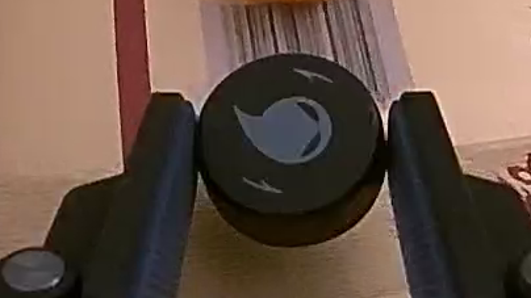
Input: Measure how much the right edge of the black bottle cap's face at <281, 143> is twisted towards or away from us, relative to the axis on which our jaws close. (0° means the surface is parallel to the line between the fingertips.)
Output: 1 degree away from us
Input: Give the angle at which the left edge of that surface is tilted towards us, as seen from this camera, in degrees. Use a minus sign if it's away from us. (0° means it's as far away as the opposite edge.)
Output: 1
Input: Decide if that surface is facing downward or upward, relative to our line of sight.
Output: Upward
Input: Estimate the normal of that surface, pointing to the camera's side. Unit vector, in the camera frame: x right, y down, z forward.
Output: [0.00, -0.30, -0.95]
